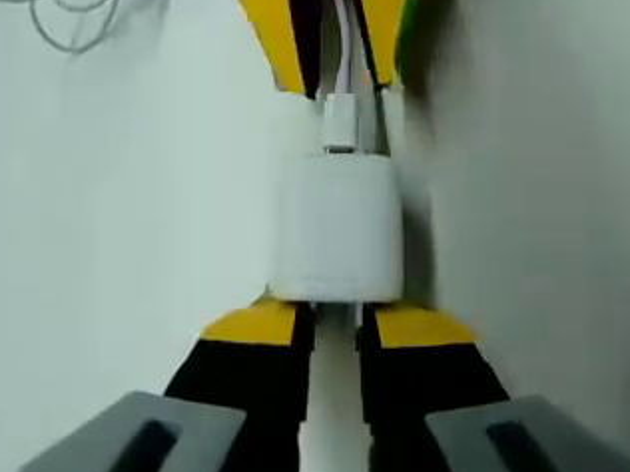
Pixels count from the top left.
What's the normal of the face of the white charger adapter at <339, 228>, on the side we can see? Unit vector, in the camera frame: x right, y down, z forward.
x=-0.03, y=-0.12, z=-0.99
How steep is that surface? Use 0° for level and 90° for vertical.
5 degrees
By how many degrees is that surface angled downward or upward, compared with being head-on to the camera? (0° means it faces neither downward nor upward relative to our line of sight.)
8 degrees up
